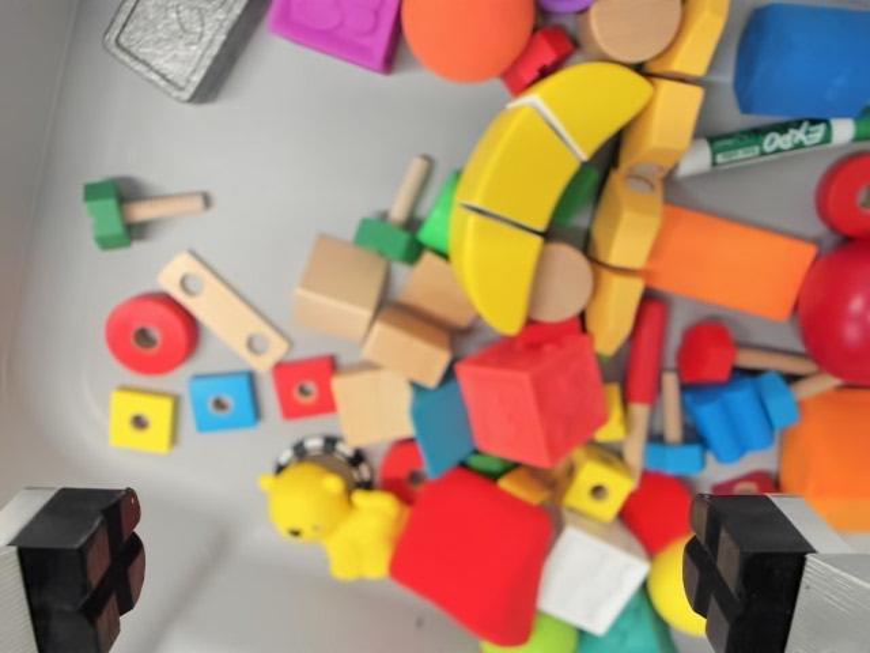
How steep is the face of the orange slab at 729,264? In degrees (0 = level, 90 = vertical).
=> 1 degree
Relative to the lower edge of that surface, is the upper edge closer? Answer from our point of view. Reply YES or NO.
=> YES
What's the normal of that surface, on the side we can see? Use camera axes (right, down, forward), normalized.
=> x=0.03, y=0.28, z=-0.96
